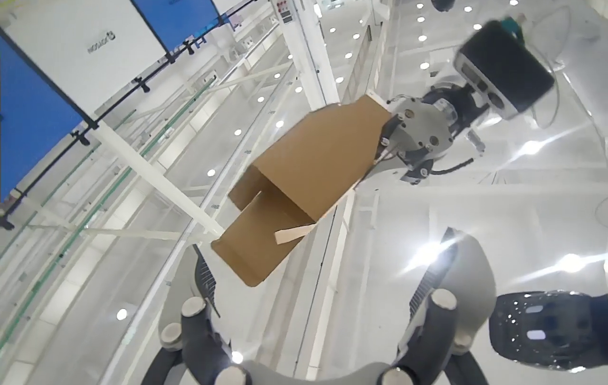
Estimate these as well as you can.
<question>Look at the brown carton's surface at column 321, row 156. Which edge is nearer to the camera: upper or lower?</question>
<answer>Lower</answer>
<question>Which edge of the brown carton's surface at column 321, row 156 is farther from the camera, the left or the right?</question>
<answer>Right</answer>
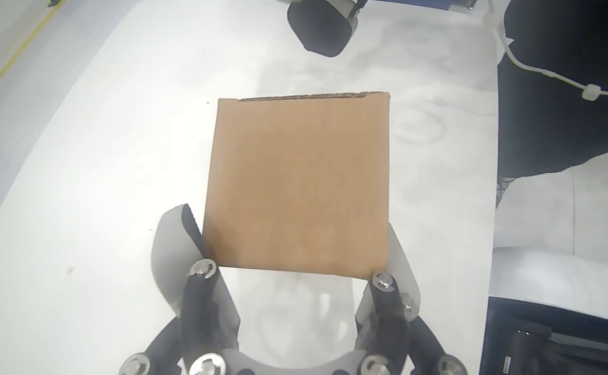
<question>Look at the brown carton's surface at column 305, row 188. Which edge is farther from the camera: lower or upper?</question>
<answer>Upper</answer>
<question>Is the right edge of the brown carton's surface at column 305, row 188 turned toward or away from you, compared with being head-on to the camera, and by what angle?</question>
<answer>Toward by 5 degrees</answer>
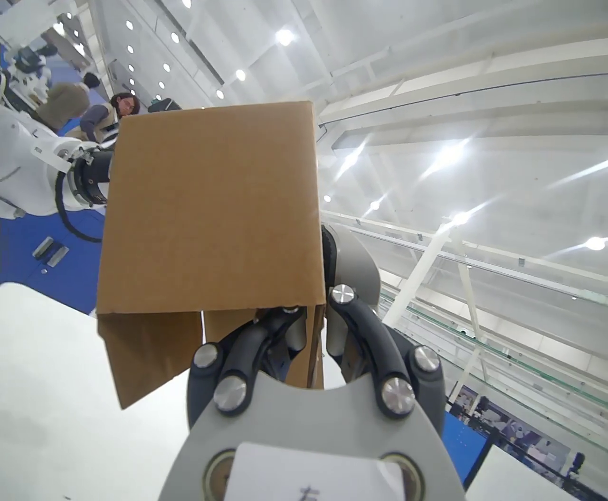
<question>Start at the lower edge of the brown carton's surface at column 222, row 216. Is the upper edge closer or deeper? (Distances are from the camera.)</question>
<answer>Deeper</answer>
